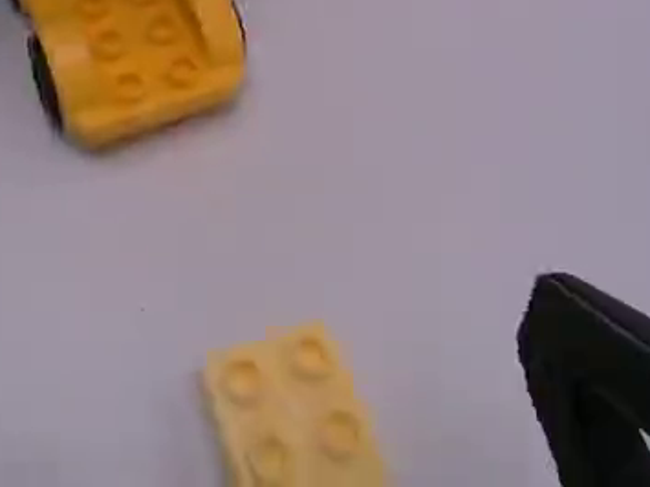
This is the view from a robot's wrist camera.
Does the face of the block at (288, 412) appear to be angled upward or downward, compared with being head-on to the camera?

Upward

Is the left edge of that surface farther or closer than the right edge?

Closer

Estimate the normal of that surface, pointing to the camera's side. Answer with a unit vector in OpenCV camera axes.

(0.22, -0.42, -0.88)

